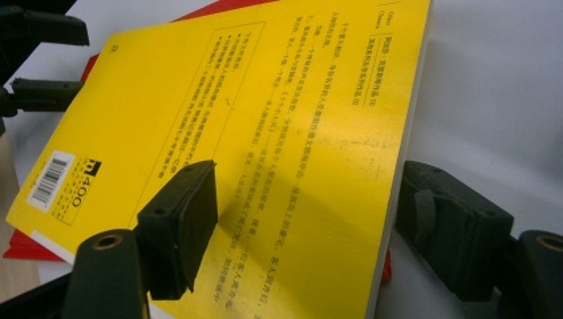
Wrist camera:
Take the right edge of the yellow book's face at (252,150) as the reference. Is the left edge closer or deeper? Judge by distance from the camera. deeper
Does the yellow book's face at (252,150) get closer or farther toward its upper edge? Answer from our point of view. farther
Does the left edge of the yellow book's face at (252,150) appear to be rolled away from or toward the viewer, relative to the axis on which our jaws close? away from the viewer
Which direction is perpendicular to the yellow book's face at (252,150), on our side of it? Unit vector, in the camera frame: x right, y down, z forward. [-0.43, -0.34, -0.83]
